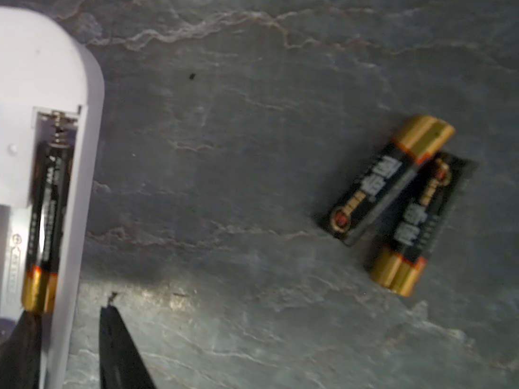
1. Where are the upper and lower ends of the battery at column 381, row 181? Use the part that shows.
column 437, row 118 and column 333, row 235
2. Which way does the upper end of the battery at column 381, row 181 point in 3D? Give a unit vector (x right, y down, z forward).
[0.61, -0.79, 0.05]
